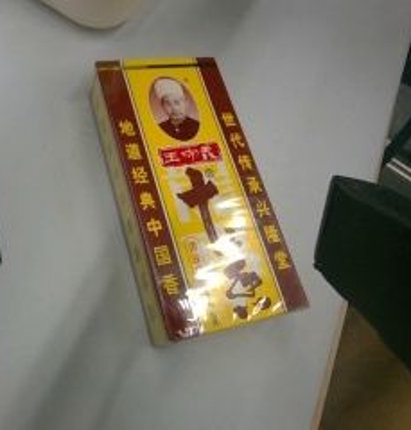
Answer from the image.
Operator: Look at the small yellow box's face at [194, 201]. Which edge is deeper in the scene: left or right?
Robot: The right edge.
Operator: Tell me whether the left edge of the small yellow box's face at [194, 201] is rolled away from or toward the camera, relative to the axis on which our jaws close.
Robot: Toward the camera.
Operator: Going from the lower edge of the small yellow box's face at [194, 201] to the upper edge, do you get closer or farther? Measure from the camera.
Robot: Farther.
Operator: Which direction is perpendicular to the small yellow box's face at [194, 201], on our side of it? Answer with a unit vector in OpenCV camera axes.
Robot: (0.39, -0.37, -0.84)
